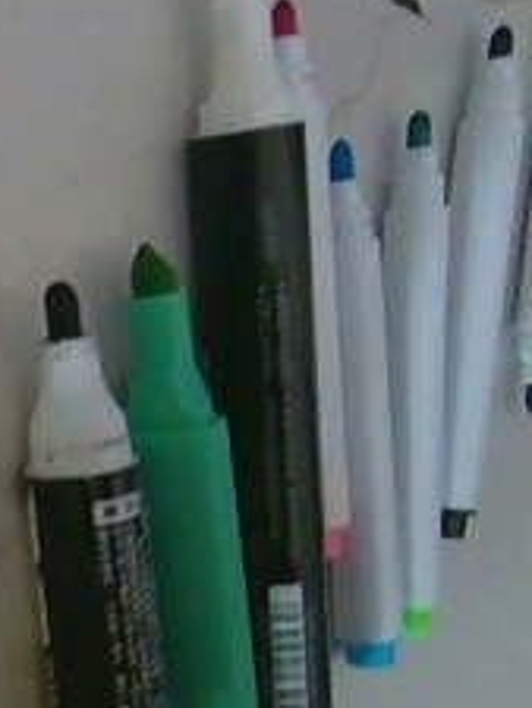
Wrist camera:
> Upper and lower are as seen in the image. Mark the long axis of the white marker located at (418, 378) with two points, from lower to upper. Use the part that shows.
(422, 637) and (414, 113)
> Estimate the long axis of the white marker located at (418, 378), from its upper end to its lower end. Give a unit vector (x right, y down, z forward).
(0.05, 1.00, 0.02)
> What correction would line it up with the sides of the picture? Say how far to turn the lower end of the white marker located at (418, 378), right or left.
Turn it left by 1°.
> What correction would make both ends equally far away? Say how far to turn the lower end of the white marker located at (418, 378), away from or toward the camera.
Turn it toward the camera by 2°.
